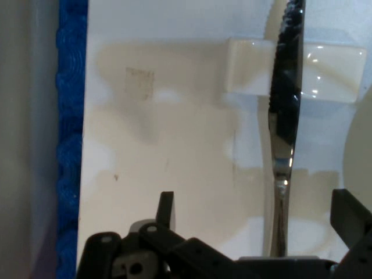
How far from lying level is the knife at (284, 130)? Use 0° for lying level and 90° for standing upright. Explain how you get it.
Ends: upper (291, 0); lower (278, 257)
Axis, lower to upper (right, down, forward): x=-0.07, y=-0.91, z=-0.41
Up: x=-0.15, y=0.27, z=-0.95
Result: 9°

